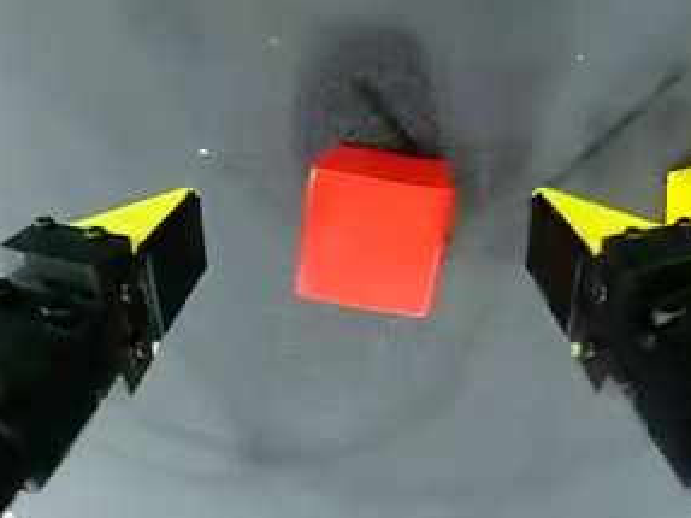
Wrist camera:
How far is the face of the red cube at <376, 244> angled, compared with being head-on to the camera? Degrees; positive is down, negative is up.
21
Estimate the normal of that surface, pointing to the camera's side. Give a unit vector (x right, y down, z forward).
(-0.13, 0.38, -0.92)
